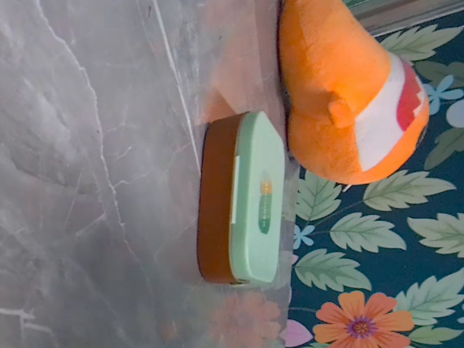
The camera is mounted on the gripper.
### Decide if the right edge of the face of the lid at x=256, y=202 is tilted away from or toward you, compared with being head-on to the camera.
Away.

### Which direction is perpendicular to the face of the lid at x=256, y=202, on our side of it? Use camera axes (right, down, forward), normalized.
[0.96, -0.10, -0.25]

